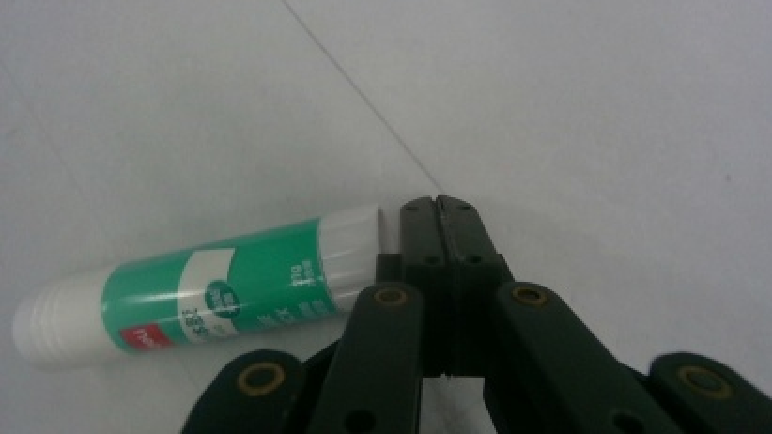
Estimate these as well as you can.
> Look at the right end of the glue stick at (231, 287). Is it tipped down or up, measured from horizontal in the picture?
up
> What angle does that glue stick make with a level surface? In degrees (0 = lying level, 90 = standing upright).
2°
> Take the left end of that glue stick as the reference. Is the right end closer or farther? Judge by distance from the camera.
closer
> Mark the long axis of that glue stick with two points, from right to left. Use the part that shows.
(386, 247) and (15, 343)
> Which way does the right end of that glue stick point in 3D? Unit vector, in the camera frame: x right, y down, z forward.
(0.96, -0.25, -0.11)
